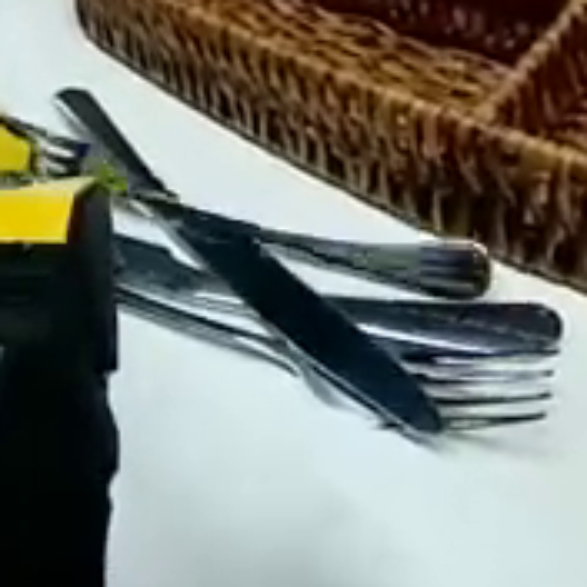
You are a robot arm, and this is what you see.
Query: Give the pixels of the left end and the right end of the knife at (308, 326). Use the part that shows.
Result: (184, 209) and (443, 430)
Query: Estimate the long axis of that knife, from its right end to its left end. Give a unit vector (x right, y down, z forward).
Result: x=-0.60, y=-0.54, z=0.59
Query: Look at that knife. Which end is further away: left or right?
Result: Left
